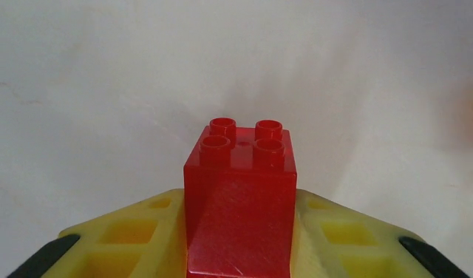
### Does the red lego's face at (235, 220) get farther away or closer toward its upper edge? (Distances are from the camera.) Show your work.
Normal (right, down, forward): [-0.08, 0.32, -0.94]
Result: closer

